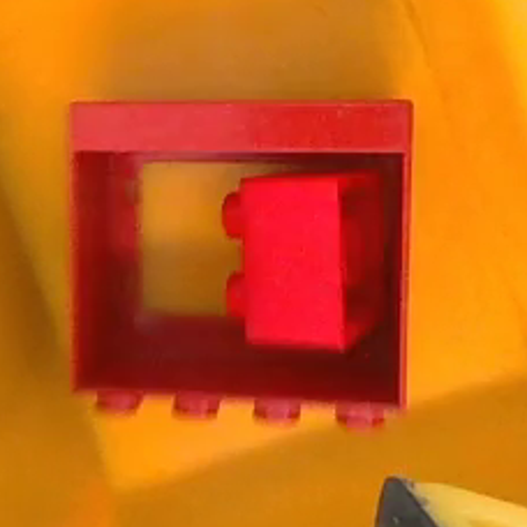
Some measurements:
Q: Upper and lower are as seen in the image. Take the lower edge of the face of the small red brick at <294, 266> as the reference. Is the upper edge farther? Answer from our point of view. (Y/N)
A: N
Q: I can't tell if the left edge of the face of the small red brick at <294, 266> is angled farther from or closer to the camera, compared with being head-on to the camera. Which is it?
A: farther from the camera
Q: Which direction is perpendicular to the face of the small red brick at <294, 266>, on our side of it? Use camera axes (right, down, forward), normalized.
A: [-0.26, 0.15, -0.95]
